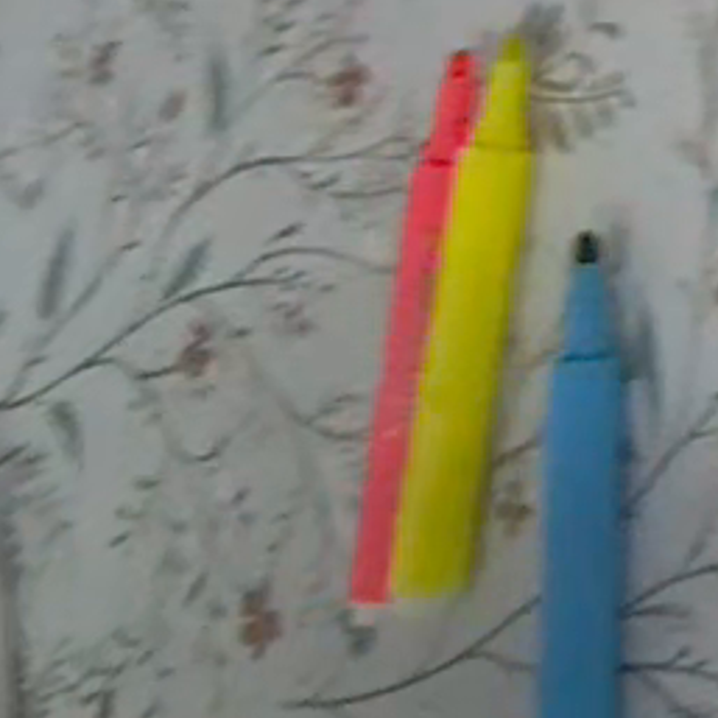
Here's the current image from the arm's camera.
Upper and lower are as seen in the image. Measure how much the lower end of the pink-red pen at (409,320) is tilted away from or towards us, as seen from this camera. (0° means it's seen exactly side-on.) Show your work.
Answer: Ends: lower (360,605); upper (456,55)
Axis, upper to lower (right, down, forward): (-0.11, 0.99, 0.12)
Result: 6 degrees away from us
